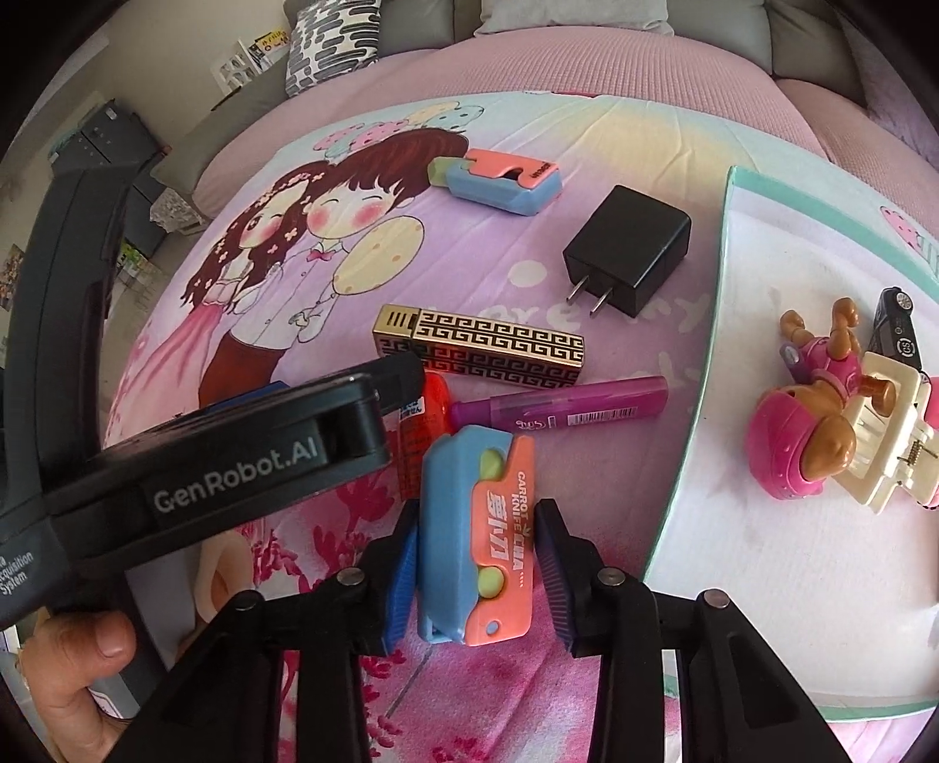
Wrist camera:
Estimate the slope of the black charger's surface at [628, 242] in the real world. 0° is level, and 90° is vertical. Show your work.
Normal (right, down, forward): x=-0.43, y=-0.30, z=-0.85
Up: x=-0.30, y=-0.41, z=-0.86
Result: 10°
